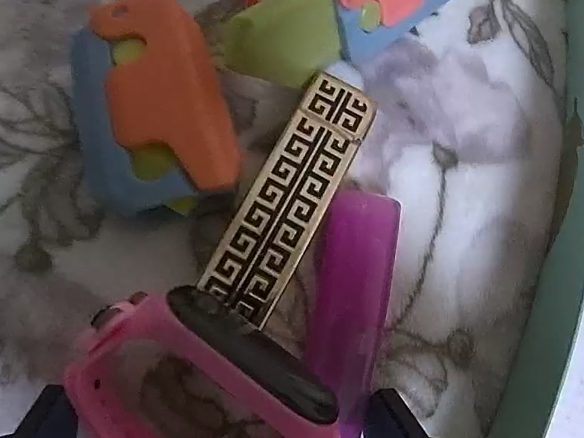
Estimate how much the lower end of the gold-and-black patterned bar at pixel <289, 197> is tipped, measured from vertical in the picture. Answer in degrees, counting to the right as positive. -29
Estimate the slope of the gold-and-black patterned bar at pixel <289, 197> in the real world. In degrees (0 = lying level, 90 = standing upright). 0°.
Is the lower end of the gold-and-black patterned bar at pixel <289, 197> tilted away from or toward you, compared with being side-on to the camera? Toward.
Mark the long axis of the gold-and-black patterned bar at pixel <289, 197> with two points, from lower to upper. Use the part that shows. <225, 310> and <351, 85>
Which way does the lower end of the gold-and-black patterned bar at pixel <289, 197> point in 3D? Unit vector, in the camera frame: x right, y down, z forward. x=-0.46, y=0.84, z=-0.28
